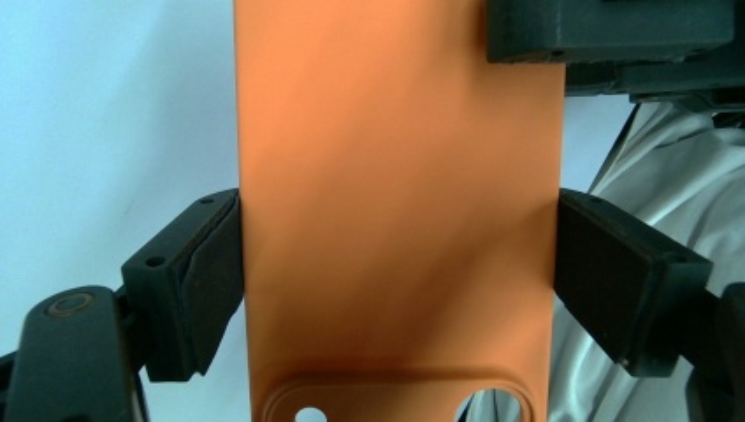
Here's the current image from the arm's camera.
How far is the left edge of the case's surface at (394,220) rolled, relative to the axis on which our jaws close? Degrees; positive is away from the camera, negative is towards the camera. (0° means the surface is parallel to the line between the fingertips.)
-1
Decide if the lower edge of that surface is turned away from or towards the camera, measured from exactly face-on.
Away.
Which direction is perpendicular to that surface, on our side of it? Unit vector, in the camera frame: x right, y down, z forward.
(0.02, 0.12, -0.99)
